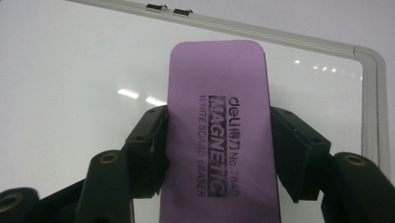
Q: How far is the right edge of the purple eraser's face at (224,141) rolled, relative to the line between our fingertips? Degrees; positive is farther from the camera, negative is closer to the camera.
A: -5
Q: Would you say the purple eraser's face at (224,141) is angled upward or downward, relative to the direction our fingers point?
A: Up
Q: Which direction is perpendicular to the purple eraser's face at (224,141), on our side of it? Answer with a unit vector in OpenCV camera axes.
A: [-0.08, -0.24, -0.97]
